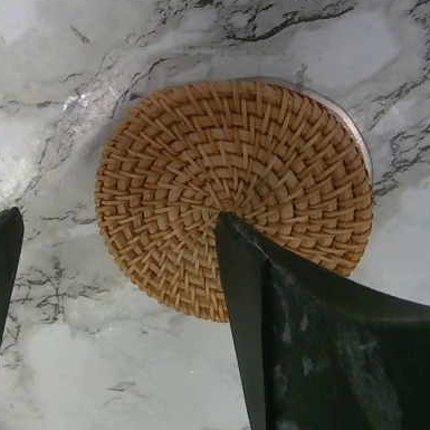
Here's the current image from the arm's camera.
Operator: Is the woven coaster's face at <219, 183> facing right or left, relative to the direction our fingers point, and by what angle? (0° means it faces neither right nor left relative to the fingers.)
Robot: 14° left.
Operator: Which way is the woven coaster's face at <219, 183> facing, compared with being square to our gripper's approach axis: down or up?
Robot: Up.
